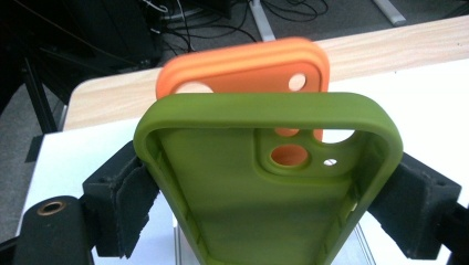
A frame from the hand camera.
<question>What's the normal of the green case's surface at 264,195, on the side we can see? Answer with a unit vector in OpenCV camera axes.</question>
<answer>x=-0.07, y=0.59, z=-0.81</answer>
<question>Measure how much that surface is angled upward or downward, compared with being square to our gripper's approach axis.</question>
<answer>19 deg down.</answer>
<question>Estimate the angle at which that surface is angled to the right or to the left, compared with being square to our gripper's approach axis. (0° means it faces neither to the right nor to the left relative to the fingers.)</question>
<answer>4 deg left.</answer>
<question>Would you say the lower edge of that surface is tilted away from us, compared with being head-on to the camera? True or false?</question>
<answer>True.</answer>
